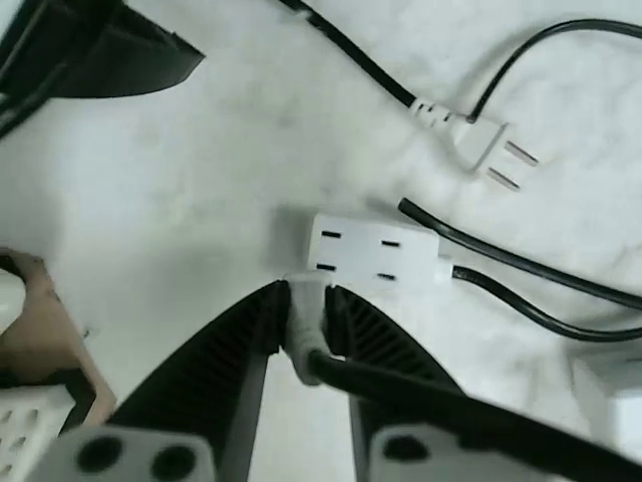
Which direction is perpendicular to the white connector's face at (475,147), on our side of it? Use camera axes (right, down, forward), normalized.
(-0.11, 0.02, -0.99)
